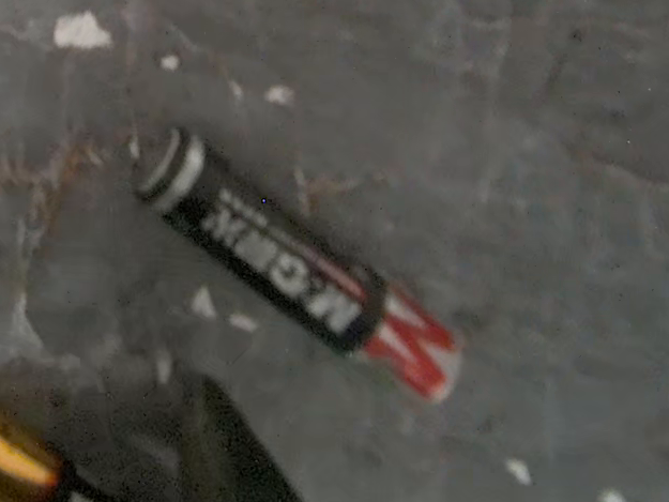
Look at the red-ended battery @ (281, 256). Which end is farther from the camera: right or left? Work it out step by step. Ends: left (143, 150); right (451, 387)
Axis, right to left (right, down, forward): [-0.70, -0.50, -0.51]
Result: Right
